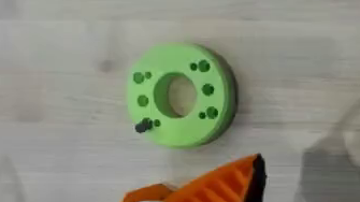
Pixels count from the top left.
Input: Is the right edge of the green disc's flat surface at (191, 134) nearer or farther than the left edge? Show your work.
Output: Normal (right, down, forward): x=-0.47, y=-0.03, z=-0.88
Result: nearer
